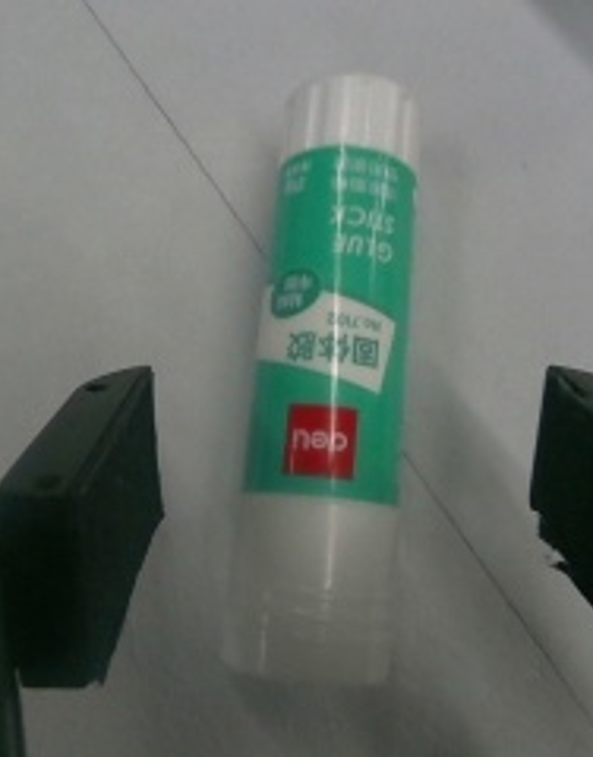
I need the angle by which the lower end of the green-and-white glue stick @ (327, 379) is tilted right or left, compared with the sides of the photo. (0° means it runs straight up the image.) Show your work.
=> Ends: lower (306, 680); upper (347, 77)
Result: Left by 4 degrees
